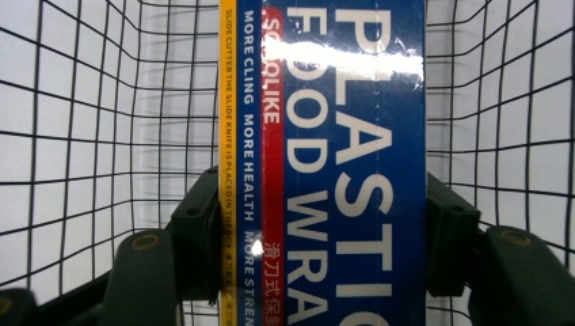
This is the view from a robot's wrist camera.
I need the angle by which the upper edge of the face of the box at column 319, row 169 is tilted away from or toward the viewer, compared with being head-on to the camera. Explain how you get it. Normal (right, down, forward): x=0.00, y=0.01, z=-1.00
Result: toward by 2°
